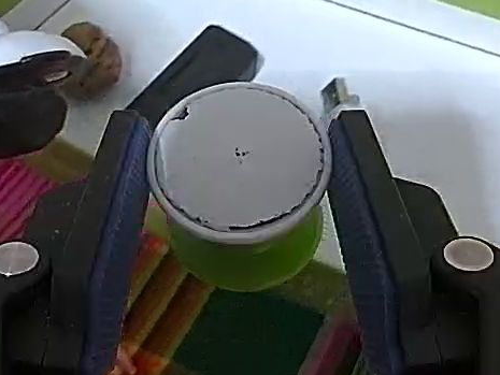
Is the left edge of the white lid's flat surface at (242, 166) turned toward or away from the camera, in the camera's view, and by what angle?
6 degrees away

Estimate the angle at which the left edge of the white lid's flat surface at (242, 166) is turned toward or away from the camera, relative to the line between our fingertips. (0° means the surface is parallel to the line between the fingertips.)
6 degrees away

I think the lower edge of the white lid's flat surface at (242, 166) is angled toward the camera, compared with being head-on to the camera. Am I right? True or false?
true

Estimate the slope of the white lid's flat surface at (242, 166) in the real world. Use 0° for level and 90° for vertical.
12 degrees

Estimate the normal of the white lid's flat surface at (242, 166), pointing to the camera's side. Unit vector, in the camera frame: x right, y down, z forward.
x=-0.08, y=-0.42, z=-0.90

